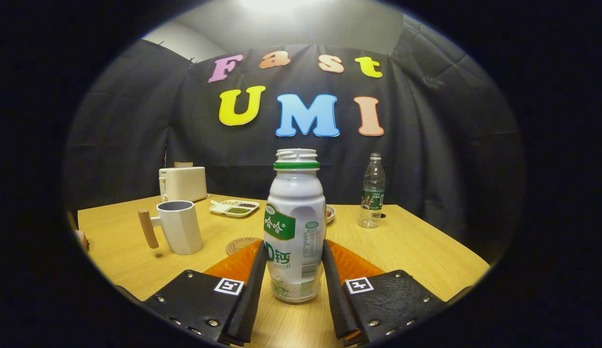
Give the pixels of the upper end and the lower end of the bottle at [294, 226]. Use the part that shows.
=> [298, 148] and [290, 302]
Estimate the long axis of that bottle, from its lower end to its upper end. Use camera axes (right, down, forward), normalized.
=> (0.05, -1.00, 0.03)
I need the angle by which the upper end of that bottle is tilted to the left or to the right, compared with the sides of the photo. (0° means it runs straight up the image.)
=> right by 3 degrees
